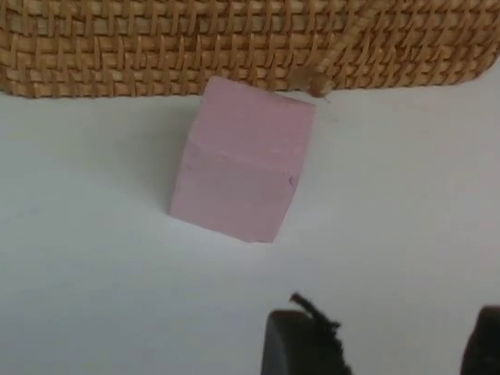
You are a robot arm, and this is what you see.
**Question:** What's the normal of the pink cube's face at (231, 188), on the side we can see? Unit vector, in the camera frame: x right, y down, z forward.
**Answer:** x=-0.16, y=0.68, z=-0.72

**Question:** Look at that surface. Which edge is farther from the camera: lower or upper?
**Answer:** Lower.

